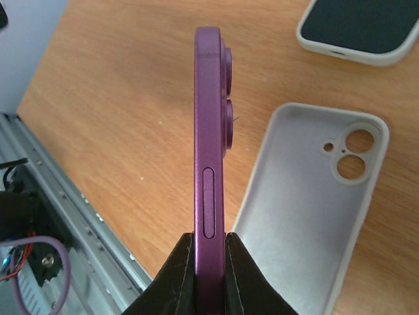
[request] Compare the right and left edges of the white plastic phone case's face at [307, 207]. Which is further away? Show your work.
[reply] Normal (right, down, forward): (-0.53, -0.23, -0.81)
Result: Left
